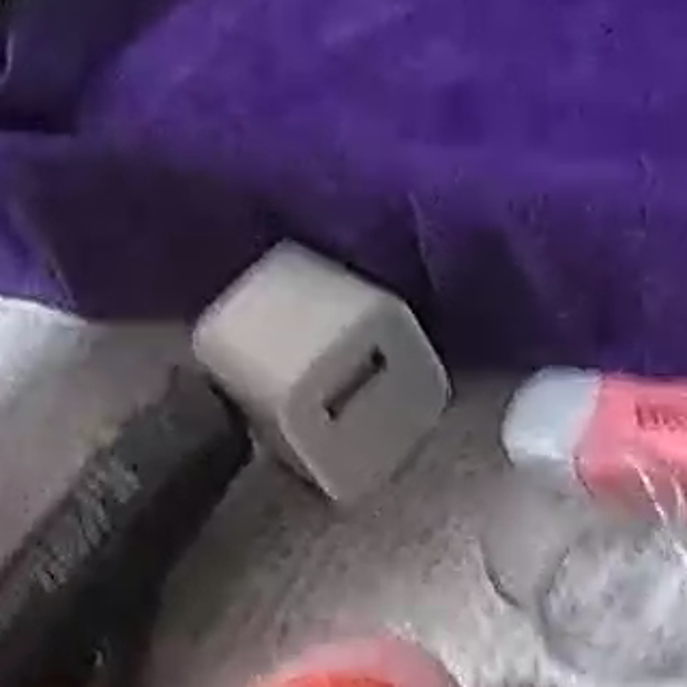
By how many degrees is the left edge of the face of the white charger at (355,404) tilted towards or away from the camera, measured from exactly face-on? Towards the camera by 32 degrees.
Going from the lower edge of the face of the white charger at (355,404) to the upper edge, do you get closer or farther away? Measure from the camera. Closer.
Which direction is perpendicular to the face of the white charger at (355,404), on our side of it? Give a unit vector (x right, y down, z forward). x=0.49, y=0.31, z=-0.82
